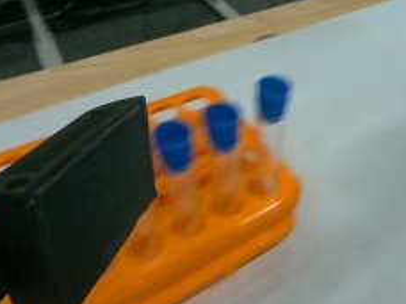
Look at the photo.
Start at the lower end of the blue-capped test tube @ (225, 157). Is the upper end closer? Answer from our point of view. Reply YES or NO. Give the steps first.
Ends: upper (222, 103); lower (229, 214)
Axis, lower to upper (right, down, forward): [-0.08, -0.58, -0.81]
Result: YES

